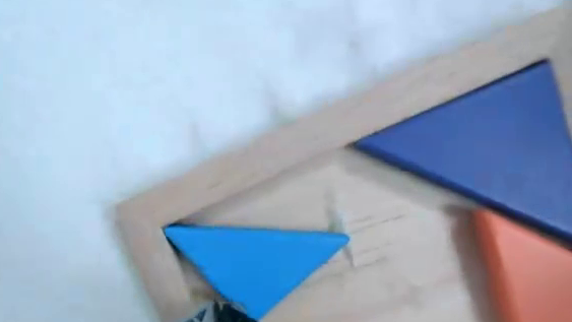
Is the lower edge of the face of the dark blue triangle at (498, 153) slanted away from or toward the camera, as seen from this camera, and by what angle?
away by 4 degrees
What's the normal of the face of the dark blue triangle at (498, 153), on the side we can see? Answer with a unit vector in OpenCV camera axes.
[0.04, 0.06, -1.00]
